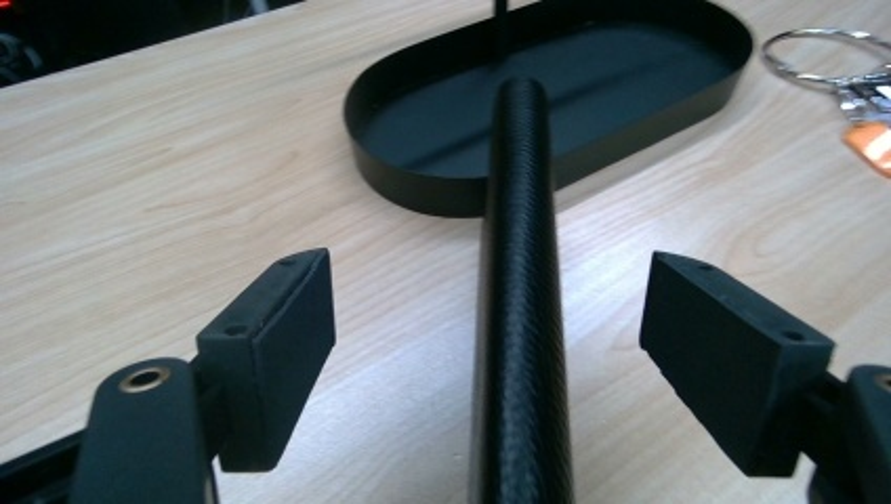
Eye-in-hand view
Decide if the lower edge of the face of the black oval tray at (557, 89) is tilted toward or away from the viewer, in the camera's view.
Toward
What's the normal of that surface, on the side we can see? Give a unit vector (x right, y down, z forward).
(-0.05, -0.60, -0.79)
